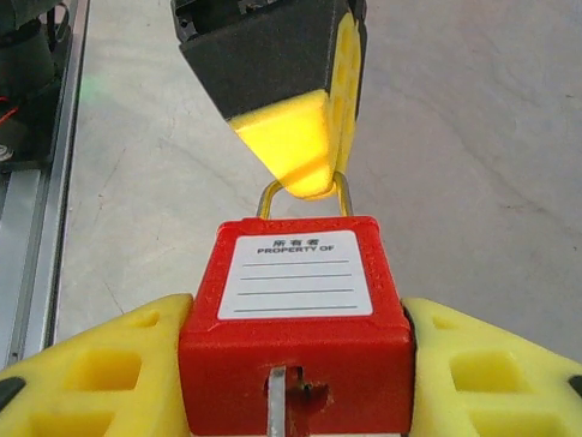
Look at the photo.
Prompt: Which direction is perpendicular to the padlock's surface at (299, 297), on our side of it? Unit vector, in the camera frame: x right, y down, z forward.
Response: [-0.06, -0.89, -0.44]

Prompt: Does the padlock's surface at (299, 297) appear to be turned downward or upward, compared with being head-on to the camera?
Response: up

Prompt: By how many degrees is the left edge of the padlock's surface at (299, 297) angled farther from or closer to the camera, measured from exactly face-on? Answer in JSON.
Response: {"direction": "farther", "degrees": 5}

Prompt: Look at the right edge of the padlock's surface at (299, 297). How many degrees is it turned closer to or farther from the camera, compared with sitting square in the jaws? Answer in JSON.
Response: {"direction": "closer", "degrees": 3}

